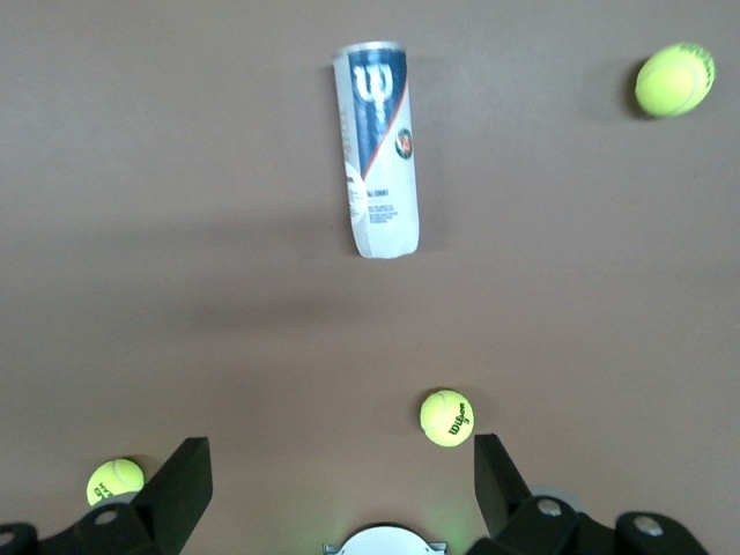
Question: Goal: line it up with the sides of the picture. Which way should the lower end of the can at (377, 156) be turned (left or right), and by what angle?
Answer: turn it left by 6°

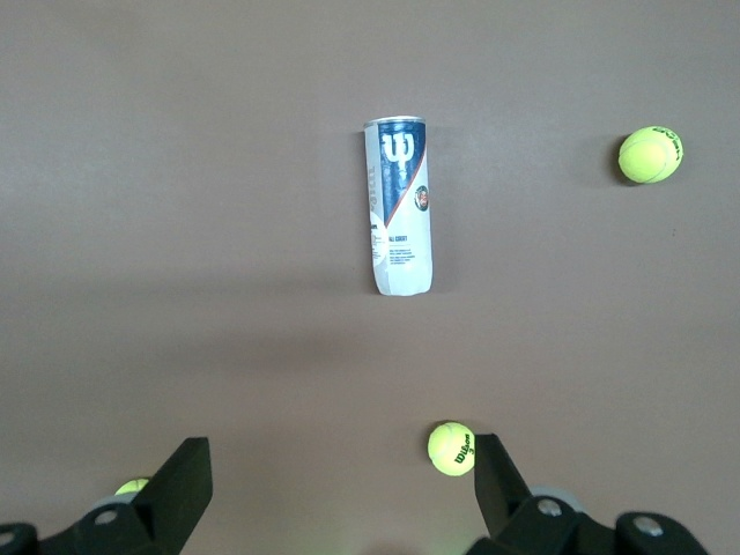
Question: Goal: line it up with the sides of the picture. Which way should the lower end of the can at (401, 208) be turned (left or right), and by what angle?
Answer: turn it left by 3°

